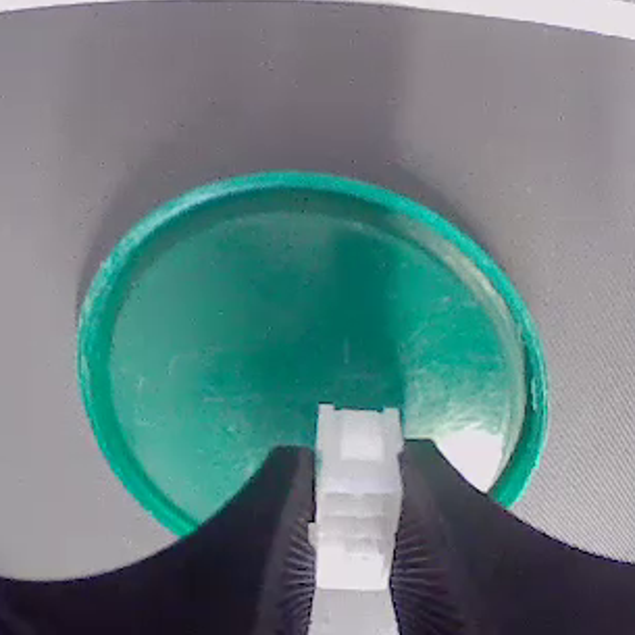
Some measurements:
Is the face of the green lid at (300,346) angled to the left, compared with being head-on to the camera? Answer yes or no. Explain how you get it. Normal (right, down, forward): [-0.13, 0.23, -0.97]
Result: yes
